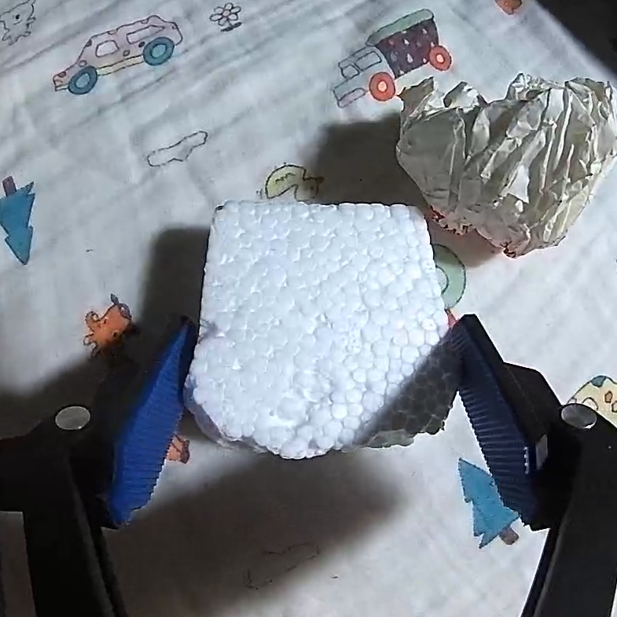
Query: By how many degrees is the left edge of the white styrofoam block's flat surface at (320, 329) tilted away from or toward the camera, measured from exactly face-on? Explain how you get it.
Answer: Normal (right, down, forward): [0.07, -0.32, -0.94]
Result: Toward the camera by 5°.
